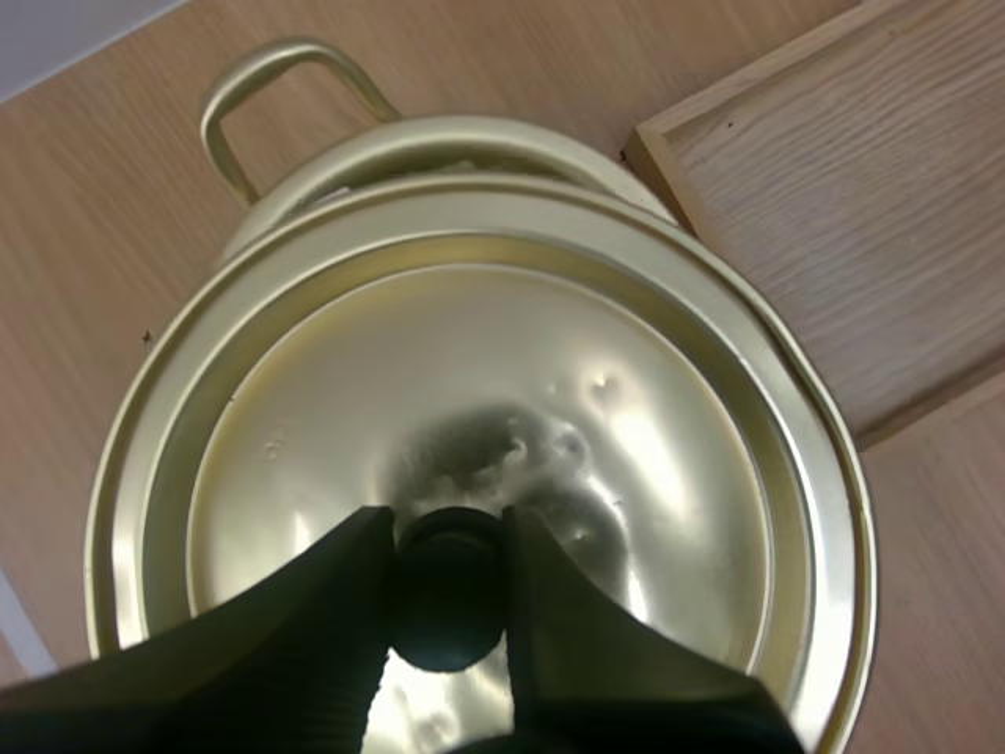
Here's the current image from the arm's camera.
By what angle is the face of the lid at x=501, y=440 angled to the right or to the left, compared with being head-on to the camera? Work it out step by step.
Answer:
Normal (right, down, forward): [-0.08, 0.04, -1.00]
Result: to the left by 5 deg
